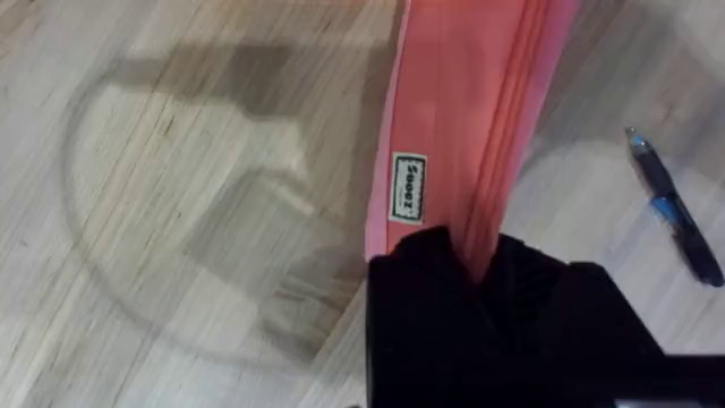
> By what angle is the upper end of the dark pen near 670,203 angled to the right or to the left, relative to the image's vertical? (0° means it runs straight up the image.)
To the left by 28 degrees.
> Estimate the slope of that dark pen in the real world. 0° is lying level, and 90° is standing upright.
1 degree.
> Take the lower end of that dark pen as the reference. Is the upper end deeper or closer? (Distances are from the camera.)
Closer.
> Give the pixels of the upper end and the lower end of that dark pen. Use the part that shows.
629,126 and 715,287
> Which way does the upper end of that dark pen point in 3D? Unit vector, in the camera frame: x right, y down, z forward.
[-0.59, -0.78, -0.23]
